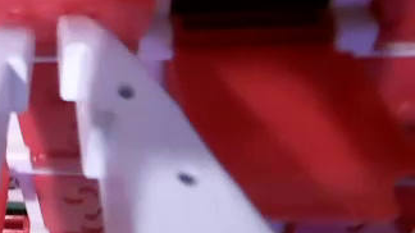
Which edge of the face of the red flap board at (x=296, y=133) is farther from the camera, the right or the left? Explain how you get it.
Normal (right, down, forward): (0.09, -0.61, -0.79)
Result: right
